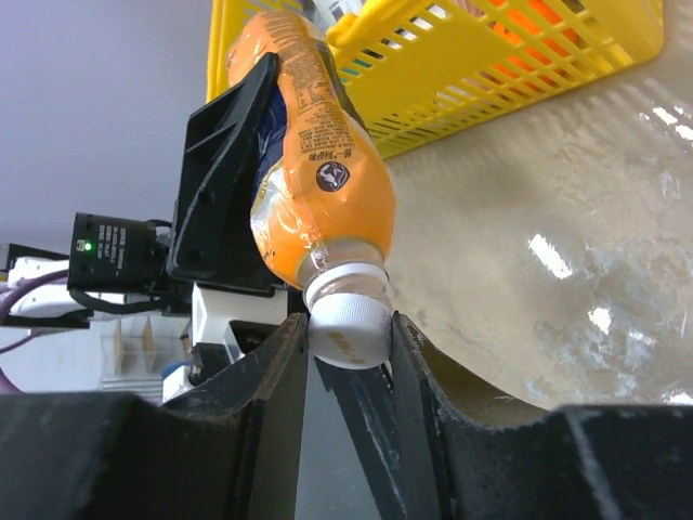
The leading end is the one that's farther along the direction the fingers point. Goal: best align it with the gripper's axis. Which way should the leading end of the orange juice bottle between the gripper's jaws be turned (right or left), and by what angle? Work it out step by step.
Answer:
Ends: upper (294, 7); lower (352, 370)
Axis, lower to upper (right, down, forward): [-0.15, -0.86, 0.48]
Fingers: [0.01, -0.76, 0.65]
Result: turn it 10 degrees right
